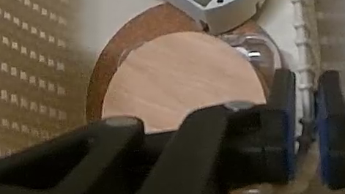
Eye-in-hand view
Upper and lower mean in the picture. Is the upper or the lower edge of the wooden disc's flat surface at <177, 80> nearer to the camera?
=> The lower edge.
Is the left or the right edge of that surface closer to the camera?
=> The right edge.
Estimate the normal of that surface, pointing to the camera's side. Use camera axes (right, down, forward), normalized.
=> x=-0.38, y=-0.20, z=-0.90
